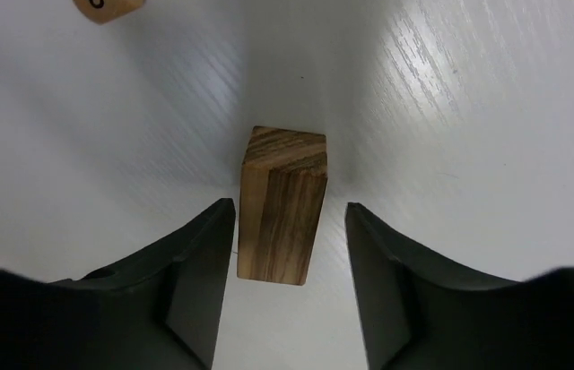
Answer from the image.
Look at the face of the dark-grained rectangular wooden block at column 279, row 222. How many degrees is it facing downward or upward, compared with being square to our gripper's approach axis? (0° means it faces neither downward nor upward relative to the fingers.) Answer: Up by 17 deg.
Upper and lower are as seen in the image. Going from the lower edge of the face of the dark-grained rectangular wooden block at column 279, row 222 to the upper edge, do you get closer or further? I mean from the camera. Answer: Closer.
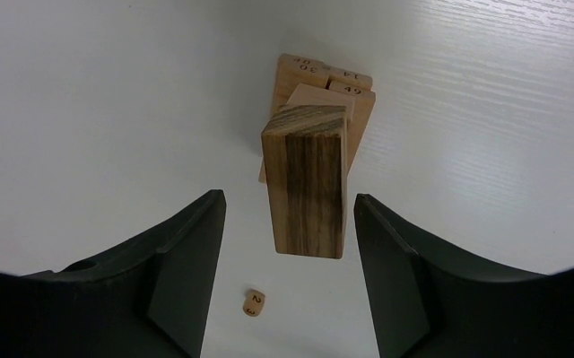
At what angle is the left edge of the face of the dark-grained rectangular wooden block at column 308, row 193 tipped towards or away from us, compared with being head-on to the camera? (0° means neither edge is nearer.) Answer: Away by 12 deg.
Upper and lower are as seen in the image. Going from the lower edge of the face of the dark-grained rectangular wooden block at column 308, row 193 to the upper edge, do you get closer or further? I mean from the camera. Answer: Closer.
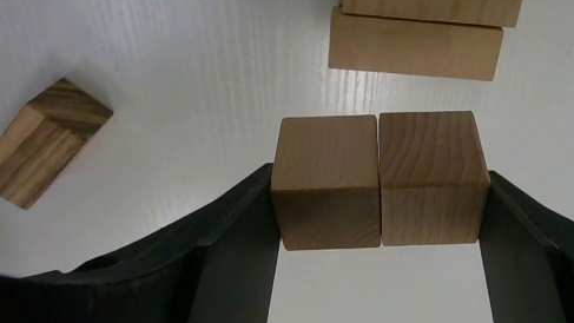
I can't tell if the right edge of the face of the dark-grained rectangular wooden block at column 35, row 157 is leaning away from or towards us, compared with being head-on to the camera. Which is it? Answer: Towards.
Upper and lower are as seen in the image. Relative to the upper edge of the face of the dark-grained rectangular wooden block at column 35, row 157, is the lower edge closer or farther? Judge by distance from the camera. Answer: Farther.
